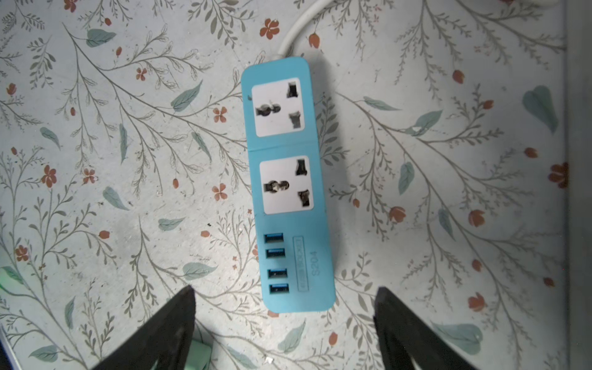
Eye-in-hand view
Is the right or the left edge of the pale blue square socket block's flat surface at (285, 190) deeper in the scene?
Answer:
left
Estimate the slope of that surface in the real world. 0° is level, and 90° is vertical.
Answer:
0 deg
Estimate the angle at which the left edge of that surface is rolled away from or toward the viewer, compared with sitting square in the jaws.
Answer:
away by 9 deg
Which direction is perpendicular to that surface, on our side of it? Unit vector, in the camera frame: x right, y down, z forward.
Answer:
x=-0.09, y=-0.01, z=-1.00
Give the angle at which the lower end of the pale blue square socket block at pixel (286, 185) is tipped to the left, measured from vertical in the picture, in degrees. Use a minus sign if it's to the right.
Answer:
-6
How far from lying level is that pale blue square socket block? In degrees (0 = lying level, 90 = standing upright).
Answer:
0 deg
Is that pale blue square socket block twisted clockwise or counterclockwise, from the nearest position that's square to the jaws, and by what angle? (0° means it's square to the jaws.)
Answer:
CCW by 7 deg
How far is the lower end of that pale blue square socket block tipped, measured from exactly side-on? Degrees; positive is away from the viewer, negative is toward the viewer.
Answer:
-1
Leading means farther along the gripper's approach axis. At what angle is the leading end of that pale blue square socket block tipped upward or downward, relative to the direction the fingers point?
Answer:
up by 61 deg
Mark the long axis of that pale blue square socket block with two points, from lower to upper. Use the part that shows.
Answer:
(299, 313) and (274, 59)
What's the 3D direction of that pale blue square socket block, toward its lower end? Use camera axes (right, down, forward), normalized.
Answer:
x=0.11, y=0.99, z=-0.01
